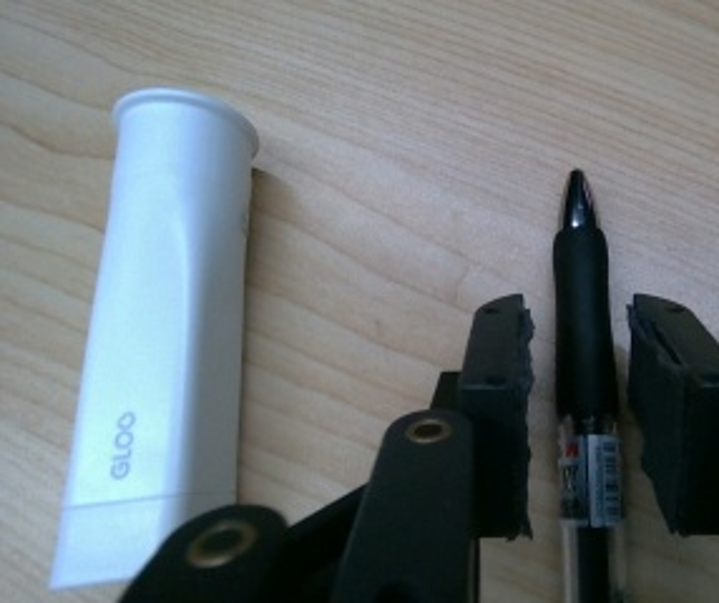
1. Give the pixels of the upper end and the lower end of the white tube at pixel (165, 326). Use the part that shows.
(196, 93) and (133, 577)
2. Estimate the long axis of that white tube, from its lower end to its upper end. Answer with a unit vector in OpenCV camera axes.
[0.01, -0.94, 0.33]
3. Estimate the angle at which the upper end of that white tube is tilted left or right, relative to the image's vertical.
7° right
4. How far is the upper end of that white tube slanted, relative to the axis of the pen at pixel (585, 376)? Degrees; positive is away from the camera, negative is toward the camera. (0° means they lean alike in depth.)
1
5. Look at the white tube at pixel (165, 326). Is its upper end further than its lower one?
yes
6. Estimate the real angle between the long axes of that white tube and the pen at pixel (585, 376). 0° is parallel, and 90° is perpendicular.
5°
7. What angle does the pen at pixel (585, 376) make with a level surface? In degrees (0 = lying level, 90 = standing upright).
0°
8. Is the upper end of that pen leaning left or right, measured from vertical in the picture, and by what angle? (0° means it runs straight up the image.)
3° left
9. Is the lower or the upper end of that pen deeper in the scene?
upper
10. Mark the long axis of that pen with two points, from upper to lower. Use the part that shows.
(575, 171) and (595, 601)
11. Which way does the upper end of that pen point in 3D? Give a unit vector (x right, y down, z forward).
[0.09, -0.94, 0.34]
